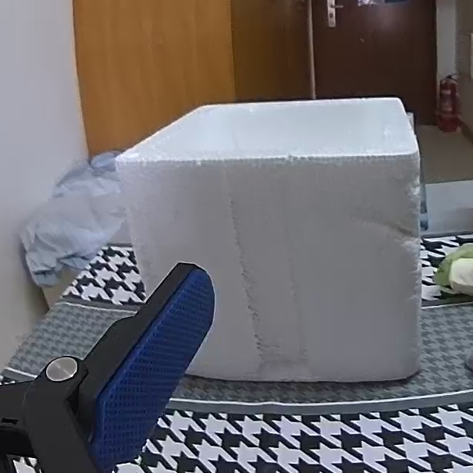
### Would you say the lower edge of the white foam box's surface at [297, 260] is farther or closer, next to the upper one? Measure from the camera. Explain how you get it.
Normal (right, down, forward): (-0.24, 0.44, -0.87)
Result: farther

